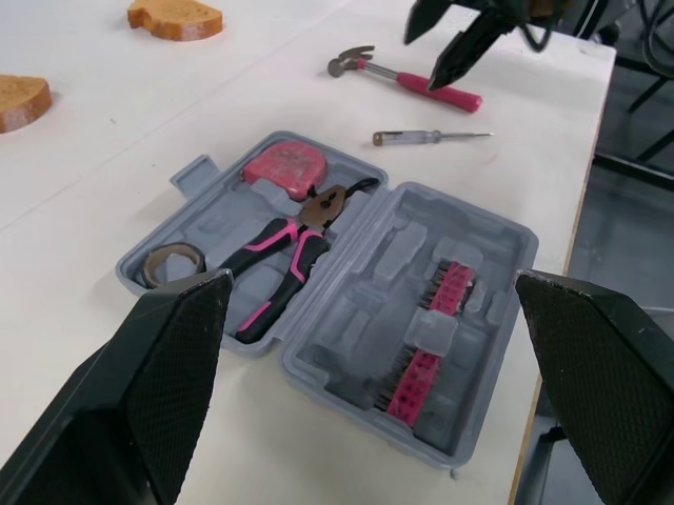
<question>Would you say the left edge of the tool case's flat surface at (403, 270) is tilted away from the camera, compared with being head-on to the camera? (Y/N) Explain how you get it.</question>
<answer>Normal (right, down, forward): x=0.08, y=-0.60, z=-0.80
Result: N</answer>
